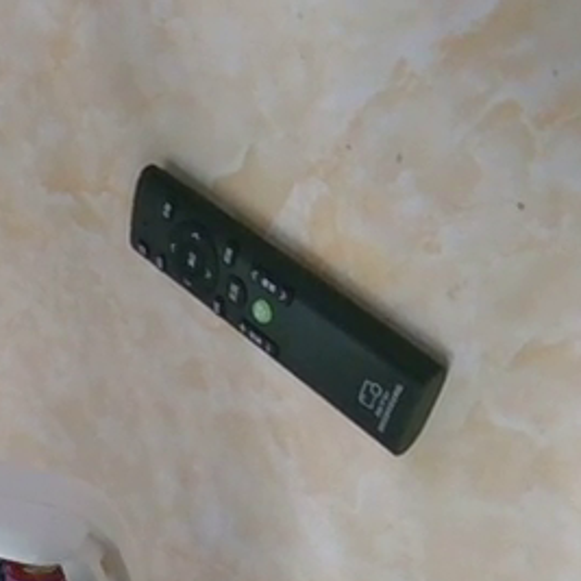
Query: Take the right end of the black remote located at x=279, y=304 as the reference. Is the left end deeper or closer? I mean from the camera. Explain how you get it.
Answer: Ends: left x=126, y=196; right x=434, y=415
Axis, right to left (right, down, forward): (-0.71, -0.50, 0.49)
Result: Deeper
